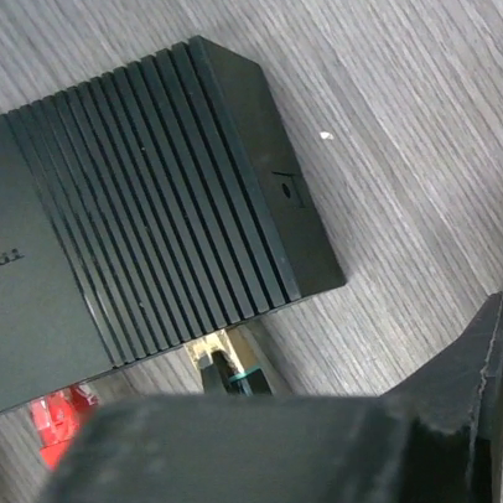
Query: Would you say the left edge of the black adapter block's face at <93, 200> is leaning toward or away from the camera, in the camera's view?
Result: away
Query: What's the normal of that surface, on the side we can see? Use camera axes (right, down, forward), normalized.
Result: (-0.47, 0.06, -0.88)
